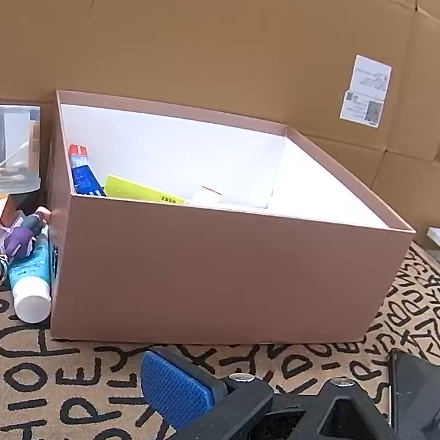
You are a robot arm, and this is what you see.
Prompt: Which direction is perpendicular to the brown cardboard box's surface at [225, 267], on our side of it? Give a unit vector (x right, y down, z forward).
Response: [0.33, 0.49, -0.81]

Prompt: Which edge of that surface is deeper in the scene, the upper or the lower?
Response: Lower

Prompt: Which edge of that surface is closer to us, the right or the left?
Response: Left

